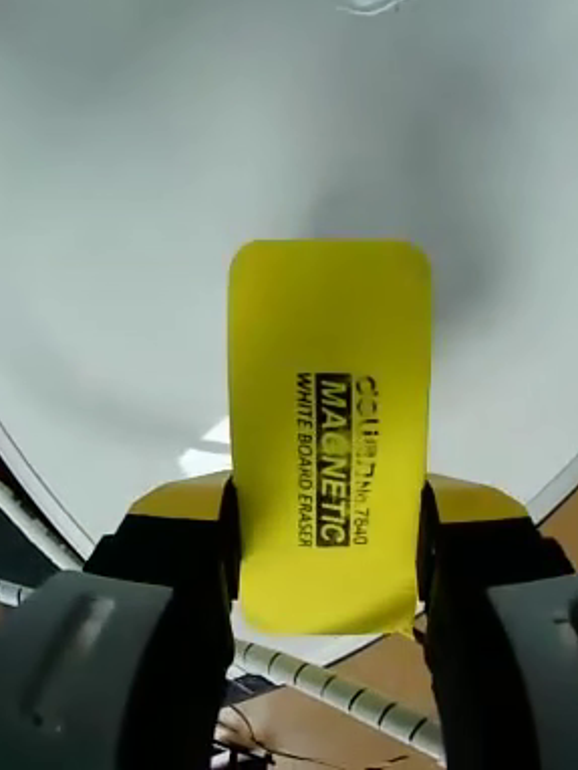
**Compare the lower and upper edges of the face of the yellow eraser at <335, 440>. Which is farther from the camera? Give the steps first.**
Normal (right, down, forward): [-0.08, 0.10, -0.99]
Result: lower

